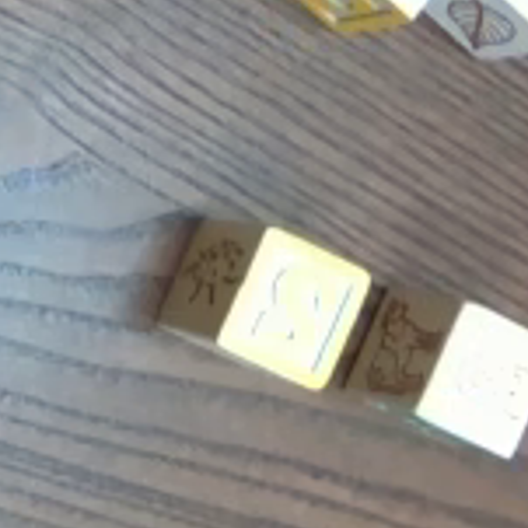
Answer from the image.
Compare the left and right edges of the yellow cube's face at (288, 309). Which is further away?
the right edge

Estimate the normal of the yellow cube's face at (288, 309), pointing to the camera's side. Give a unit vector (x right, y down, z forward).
x=0.52, y=0.10, z=-0.85

